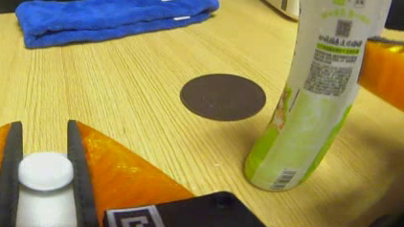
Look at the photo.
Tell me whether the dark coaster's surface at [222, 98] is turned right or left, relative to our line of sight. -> Right.
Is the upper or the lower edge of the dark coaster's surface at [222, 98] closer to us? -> Lower.
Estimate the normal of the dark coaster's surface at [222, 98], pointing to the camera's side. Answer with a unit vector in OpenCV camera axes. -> (0.11, -0.74, -0.67)
